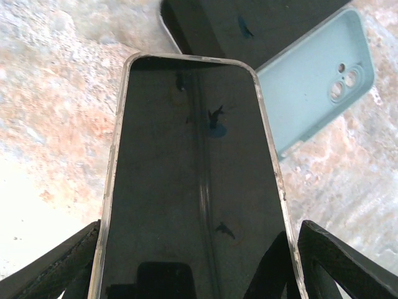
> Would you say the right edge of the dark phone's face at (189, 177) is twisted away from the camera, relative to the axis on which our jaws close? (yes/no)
yes
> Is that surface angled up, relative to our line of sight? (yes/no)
yes
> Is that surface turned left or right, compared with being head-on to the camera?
right
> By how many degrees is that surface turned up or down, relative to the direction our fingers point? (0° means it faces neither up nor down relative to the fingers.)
up by 42°
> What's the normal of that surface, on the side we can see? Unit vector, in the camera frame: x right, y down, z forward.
[0.20, -0.26, -0.95]
